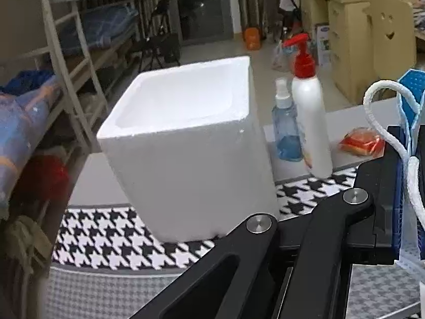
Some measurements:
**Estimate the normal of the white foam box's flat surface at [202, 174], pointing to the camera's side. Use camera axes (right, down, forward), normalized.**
(-0.07, 0.62, -0.78)

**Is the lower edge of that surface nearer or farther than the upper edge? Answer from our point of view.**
Farther

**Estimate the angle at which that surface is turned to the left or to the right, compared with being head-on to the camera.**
7° left

